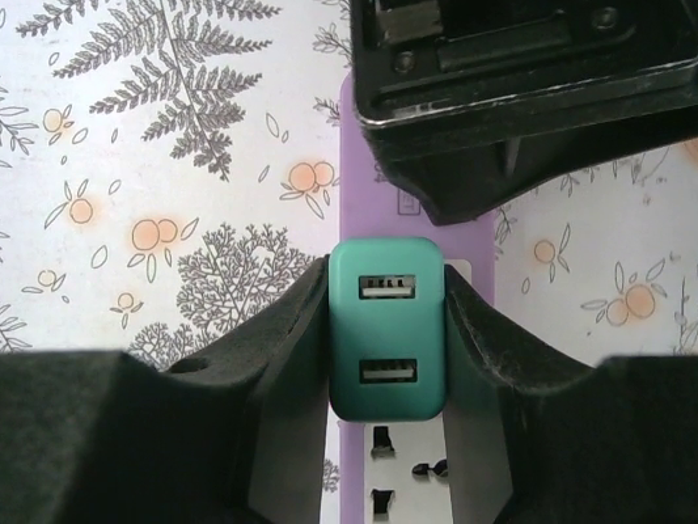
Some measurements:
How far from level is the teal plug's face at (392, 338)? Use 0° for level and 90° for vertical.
11°.
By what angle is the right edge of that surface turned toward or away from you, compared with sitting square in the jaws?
Toward by 2°.
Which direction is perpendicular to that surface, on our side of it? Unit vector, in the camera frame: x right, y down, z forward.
[-0.12, -0.09, -0.99]
